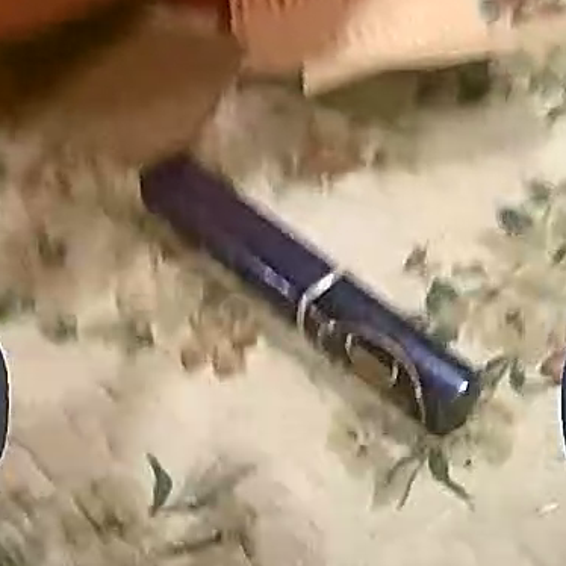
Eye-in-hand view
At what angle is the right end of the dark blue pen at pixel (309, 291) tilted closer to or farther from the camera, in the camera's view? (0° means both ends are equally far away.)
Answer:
28° closer
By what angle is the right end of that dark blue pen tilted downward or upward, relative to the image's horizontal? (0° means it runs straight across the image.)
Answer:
37° down
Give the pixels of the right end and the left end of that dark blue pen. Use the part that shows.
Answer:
(473, 413) and (146, 167)
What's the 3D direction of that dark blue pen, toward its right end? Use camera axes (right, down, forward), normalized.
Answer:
x=0.70, y=0.54, z=-0.47
